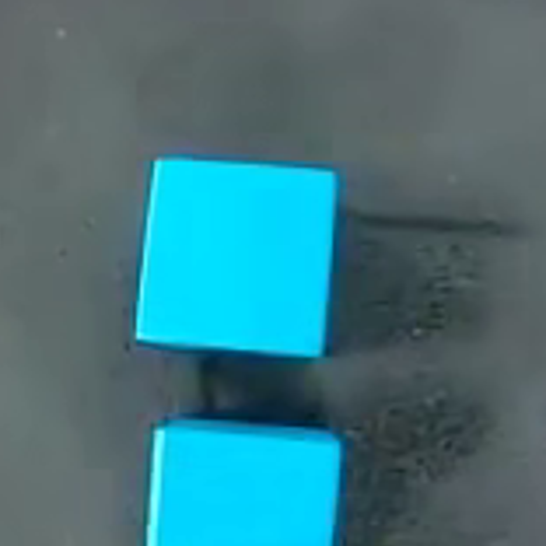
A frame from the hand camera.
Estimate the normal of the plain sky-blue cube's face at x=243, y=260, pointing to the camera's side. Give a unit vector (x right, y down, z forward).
(-0.04, -0.12, -0.99)
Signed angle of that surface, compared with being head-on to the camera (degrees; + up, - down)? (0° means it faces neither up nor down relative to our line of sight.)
8
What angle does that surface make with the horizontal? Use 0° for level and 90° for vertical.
3 deg
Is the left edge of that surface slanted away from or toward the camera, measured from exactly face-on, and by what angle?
5 deg away
